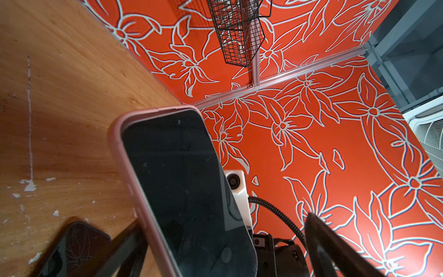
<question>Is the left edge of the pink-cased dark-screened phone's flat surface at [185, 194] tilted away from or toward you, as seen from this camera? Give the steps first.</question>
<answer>Normal (right, down, forward): [0.77, -0.26, -0.59]
Result: toward me</answer>
